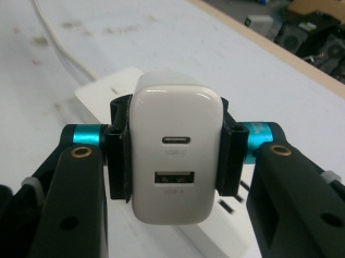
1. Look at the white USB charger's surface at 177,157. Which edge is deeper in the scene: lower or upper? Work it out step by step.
Normal (right, down, forward): (0.11, 0.31, -0.95)
Result: Lower.
